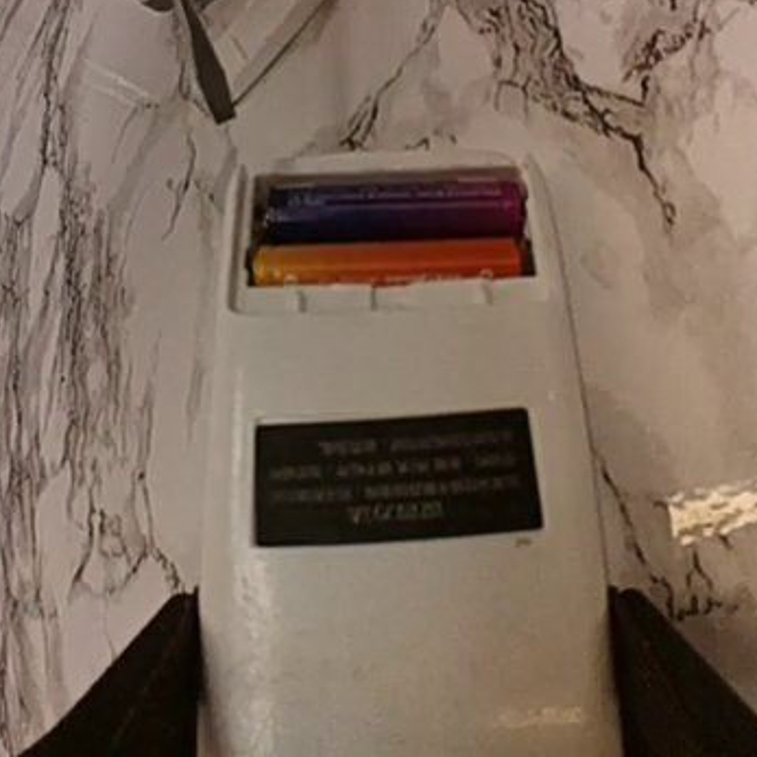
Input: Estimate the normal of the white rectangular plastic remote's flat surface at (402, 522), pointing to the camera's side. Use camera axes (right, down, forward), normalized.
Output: (-0.04, -0.41, -0.91)
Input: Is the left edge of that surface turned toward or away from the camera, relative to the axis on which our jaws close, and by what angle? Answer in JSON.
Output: {"direction": "toward", "degrees": 1}
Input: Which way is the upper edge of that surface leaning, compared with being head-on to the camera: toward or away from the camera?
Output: away
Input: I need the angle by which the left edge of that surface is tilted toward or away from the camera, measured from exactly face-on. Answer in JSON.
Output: {"direction": "none", "degrees": 0}
